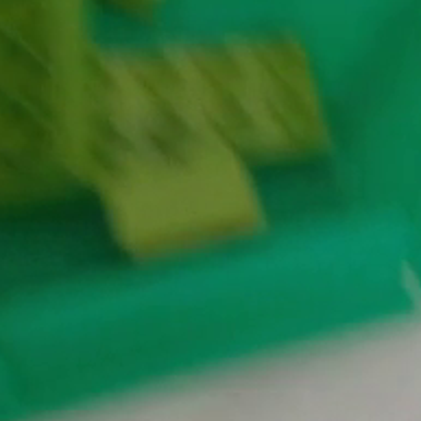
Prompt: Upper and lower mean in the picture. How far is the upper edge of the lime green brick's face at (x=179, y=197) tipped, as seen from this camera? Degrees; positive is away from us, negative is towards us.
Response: 25

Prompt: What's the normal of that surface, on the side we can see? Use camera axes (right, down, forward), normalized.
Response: x=0.09, y=-0.41, z=-0.91

